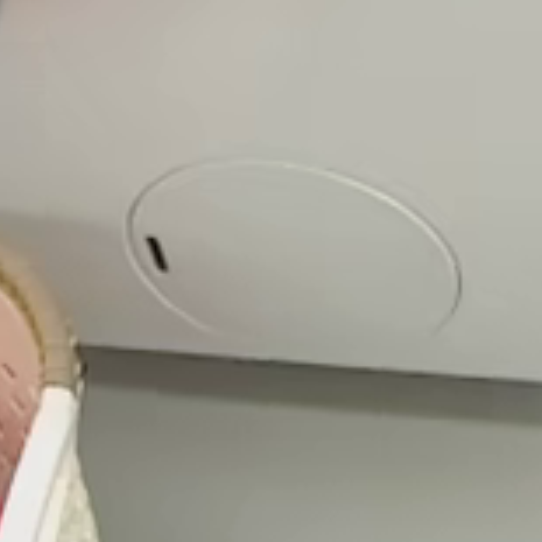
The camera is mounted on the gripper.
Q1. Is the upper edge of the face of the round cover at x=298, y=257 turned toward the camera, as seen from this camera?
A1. yes

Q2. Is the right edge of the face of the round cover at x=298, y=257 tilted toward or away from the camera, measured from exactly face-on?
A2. toward

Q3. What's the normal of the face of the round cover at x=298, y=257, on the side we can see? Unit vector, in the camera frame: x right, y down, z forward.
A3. (-0.17, 0.80, -0.58)

